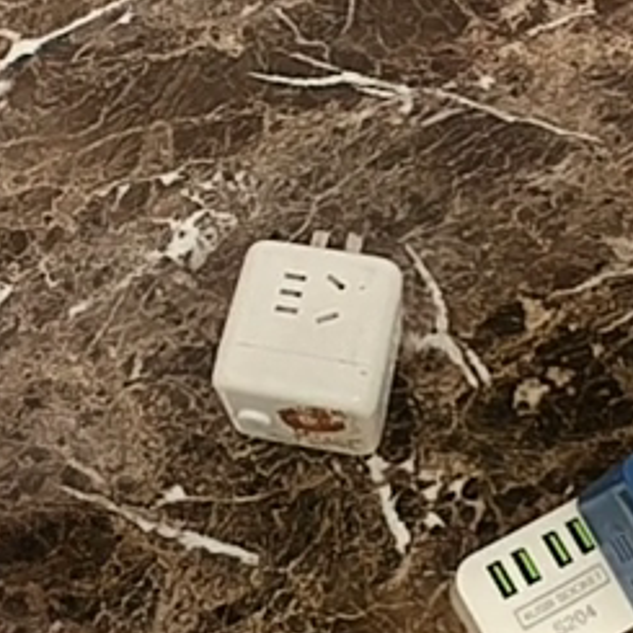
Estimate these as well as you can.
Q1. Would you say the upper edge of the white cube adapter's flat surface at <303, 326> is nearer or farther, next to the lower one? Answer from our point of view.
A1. farther

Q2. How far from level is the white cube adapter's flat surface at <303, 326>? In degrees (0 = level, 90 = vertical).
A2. 0 degrees

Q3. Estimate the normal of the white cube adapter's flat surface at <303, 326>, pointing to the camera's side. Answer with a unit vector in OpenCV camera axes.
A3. x=-0.09, y=-0.44, z=-0.89

